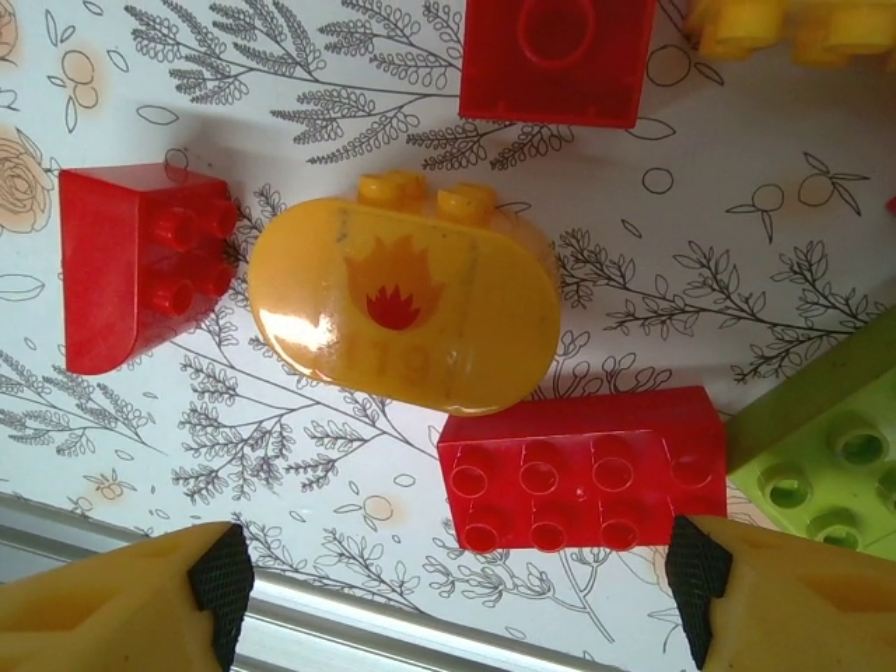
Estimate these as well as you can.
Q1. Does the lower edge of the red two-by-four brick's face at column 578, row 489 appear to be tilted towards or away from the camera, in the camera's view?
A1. away

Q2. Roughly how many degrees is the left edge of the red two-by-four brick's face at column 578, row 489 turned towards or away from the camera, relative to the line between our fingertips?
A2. away by 13 degrees

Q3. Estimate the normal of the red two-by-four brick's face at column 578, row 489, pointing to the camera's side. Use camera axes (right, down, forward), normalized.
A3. x=-0.23, y=0.24, z=-0.94

